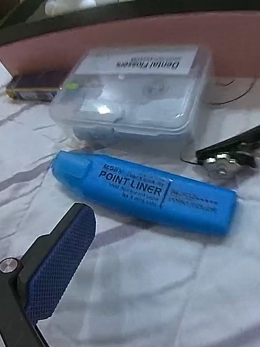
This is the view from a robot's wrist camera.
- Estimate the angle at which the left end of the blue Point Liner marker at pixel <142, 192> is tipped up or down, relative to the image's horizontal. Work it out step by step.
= Ends: left <53, 159>; right <233, 219>
Result: 18 degrees up
